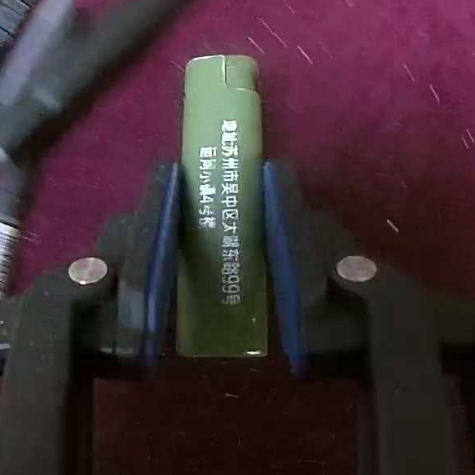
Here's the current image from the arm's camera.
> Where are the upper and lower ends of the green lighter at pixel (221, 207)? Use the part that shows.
(222, 54) and (221, 358)
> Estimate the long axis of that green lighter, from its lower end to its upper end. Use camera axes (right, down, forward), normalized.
(-0.01, -0.98, 0.20)
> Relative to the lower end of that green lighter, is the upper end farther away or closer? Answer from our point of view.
farther away
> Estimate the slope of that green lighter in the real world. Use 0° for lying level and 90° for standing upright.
6°
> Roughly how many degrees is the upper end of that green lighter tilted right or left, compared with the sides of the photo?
0°
